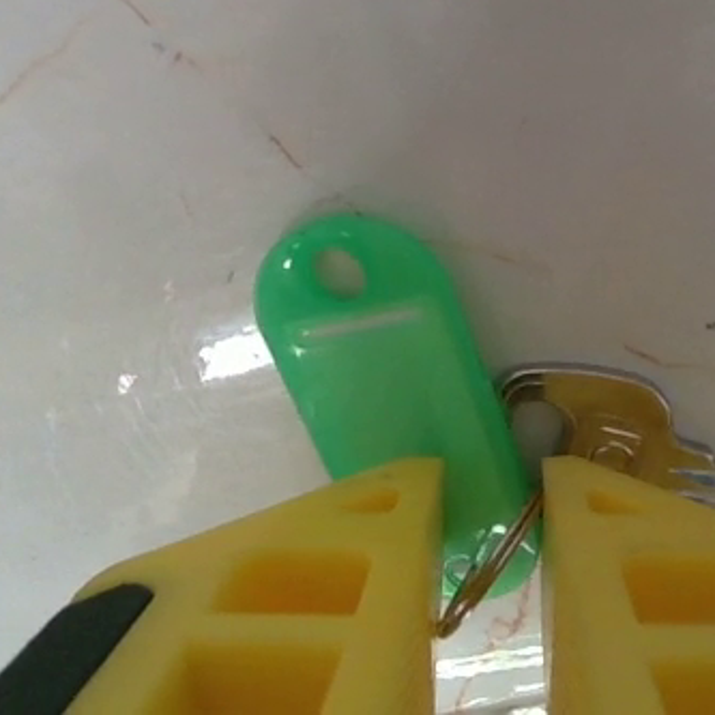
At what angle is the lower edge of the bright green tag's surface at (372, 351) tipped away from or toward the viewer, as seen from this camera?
25° away.

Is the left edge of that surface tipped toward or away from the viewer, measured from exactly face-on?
Away.

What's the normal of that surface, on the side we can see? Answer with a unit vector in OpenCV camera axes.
x=-0.20, y=0.42, z=-0.89

